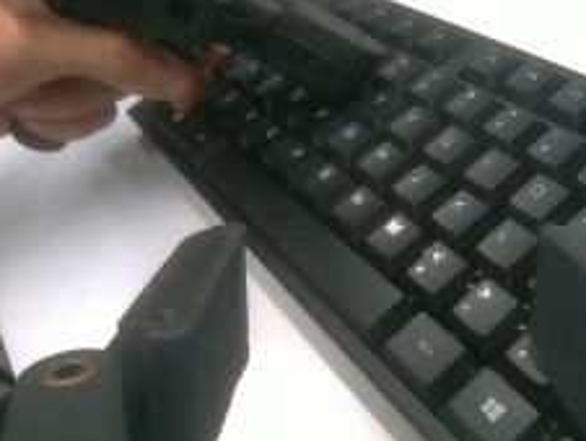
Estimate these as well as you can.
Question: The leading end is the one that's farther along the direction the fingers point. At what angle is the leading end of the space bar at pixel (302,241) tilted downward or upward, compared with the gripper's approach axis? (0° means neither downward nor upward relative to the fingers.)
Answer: up by 19 degrees

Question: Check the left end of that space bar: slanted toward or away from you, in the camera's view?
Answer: away

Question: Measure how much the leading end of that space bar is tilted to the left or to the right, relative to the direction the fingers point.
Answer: left by 37 degrees

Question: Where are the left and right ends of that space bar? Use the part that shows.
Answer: (207,152) and (395,328)

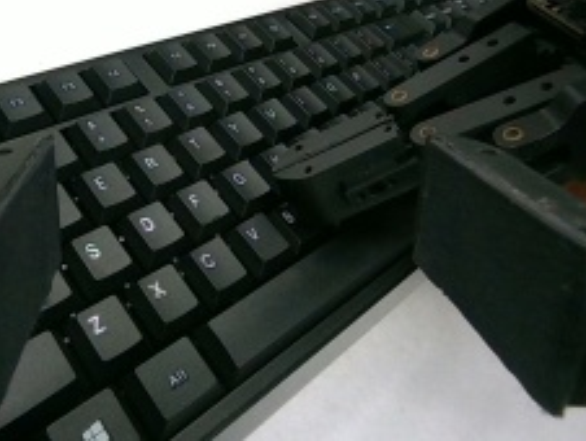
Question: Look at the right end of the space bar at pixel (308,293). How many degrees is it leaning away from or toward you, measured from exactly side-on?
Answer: away by 40 degrees

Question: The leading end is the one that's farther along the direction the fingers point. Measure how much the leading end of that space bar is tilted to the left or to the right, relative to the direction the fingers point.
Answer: right by 51 degrees

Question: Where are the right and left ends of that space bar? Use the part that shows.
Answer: (407,226) and (208,359)

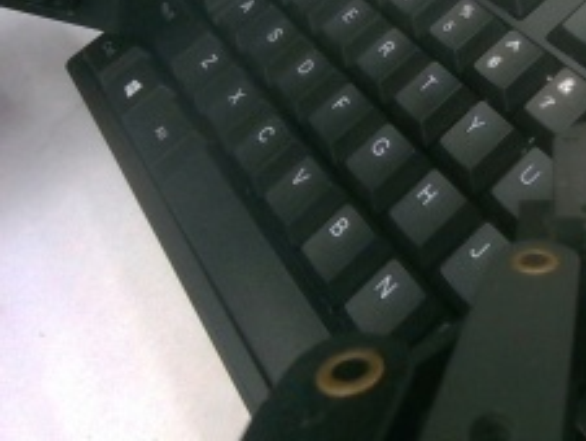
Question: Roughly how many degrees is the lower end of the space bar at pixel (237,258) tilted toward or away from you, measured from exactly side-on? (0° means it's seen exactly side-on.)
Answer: toward by 40 degrees

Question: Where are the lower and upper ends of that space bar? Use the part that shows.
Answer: (302,363) and (171,151)

